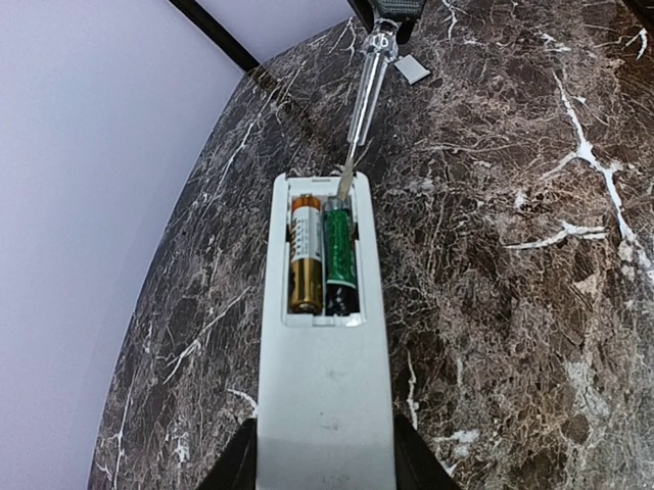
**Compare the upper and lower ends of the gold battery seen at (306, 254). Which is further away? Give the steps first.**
Ends: lower (305, 314); upper (306, 195)
Axis, upper to lower (right, down, forward): x=0.03, y=0.83, z=-0.56
Result: upper

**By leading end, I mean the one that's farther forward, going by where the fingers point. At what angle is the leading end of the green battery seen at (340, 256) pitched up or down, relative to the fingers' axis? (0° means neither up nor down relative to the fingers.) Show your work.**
Ends: upper (338, 197); lower (343, 315)
Axis, lower to upper (right, down, forward): x=-0.01, y=-0.82, z=0.57
Fingers: x=-0.02, y=-0.40, z=0.92
Result: 32° up

